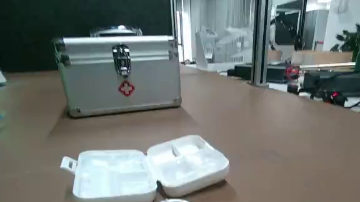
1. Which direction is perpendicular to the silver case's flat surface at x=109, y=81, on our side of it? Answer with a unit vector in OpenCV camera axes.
x=0.25, y=0.19, z=-0.95
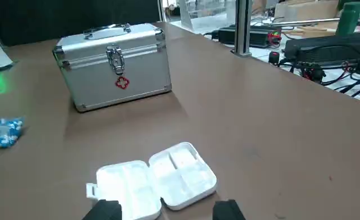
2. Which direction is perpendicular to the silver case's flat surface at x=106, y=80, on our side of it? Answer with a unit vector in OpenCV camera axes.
x=0.31, y=0.42, z=-0.85
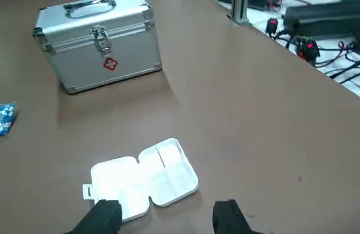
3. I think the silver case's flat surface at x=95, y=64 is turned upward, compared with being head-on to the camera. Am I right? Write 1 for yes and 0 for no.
0
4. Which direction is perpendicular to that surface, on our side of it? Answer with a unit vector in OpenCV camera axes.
x=0.32, y=0.63, z=-0.71
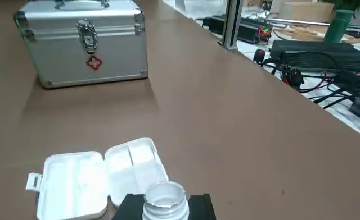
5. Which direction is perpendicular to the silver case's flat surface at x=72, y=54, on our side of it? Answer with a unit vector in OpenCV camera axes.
x=0.30, y=0.52, z=-0.80
